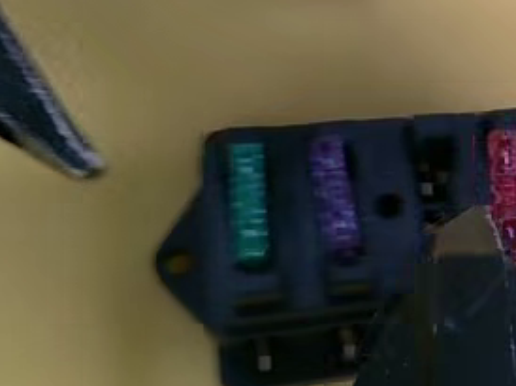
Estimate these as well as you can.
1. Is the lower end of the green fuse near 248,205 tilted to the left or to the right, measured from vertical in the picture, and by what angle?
3 degrees right
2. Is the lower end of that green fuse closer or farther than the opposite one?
closer
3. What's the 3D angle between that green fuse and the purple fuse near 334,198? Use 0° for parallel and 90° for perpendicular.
4 degrees
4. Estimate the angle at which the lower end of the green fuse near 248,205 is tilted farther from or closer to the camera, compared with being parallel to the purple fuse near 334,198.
1 degree closer
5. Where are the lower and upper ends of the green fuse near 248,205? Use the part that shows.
252,267 and 245,143
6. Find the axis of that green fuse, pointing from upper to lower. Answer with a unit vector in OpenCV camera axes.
x=0.06, y=0.92, z=-0.38
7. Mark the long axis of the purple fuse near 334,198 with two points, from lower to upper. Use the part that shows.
345,260 and 324,135
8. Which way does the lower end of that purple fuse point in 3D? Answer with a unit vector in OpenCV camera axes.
x=0.12, y=0.93, z=-0.35
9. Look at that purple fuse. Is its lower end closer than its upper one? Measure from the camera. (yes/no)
yes
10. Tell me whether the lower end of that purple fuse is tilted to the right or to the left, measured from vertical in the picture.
right
